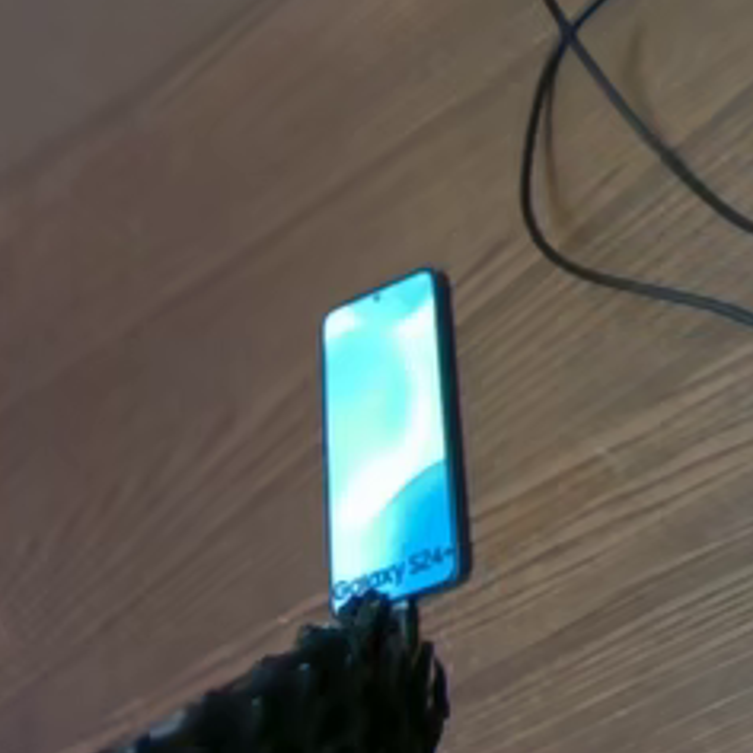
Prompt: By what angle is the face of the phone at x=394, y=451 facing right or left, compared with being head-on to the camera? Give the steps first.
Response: Normal (right, down, forward): [-0.74, -0.21, -0.64]
Result: Left by 48°

